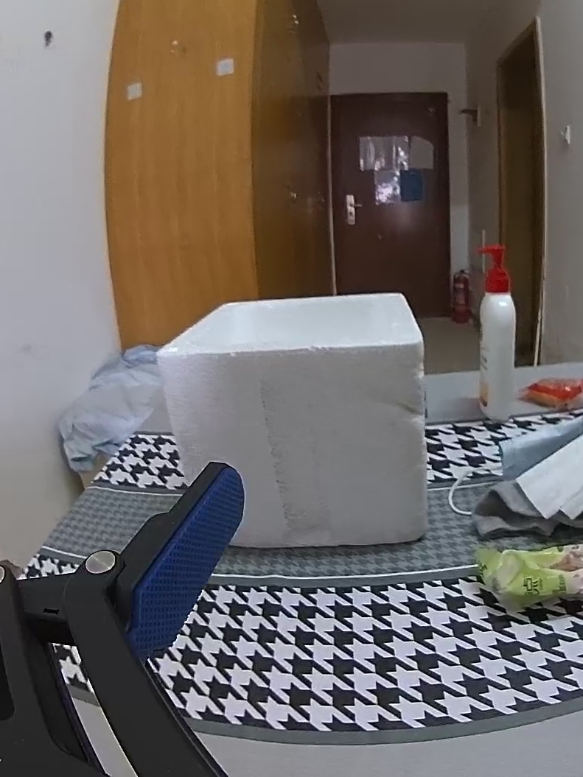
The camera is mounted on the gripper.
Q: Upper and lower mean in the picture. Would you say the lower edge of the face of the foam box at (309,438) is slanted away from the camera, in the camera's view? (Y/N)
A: Y
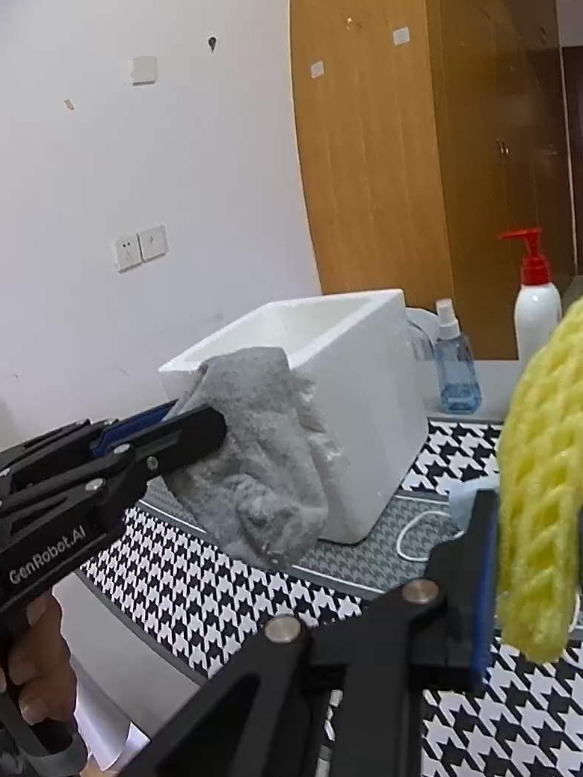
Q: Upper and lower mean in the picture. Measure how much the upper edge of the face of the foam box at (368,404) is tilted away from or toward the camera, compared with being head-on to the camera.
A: toward the camera by 3 degrees
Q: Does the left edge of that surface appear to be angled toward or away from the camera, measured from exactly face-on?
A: toward the camera
